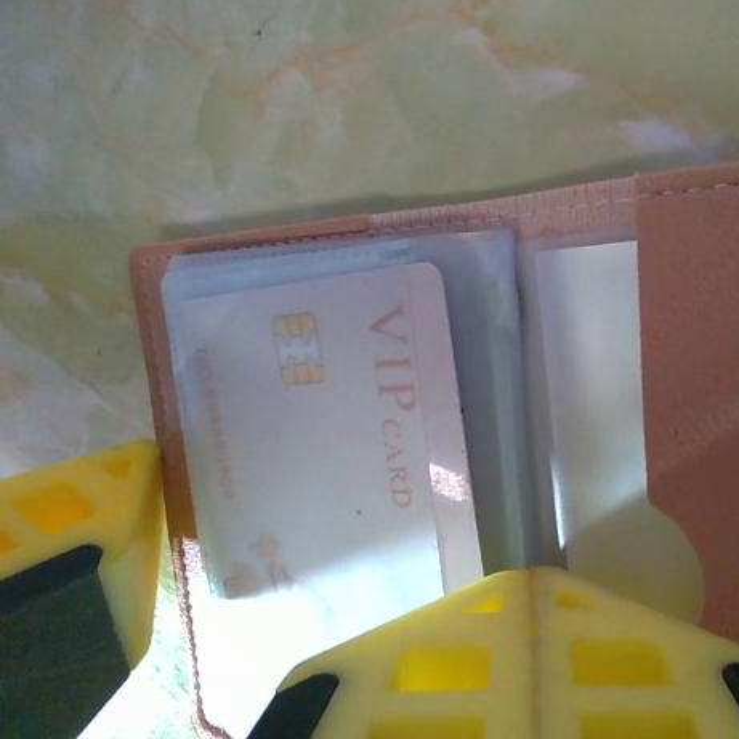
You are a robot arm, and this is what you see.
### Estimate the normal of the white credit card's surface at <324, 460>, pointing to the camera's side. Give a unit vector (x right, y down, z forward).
[-0.53, 0.19, -0.83]

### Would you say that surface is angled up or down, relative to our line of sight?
down

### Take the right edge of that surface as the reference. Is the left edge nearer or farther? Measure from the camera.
farther

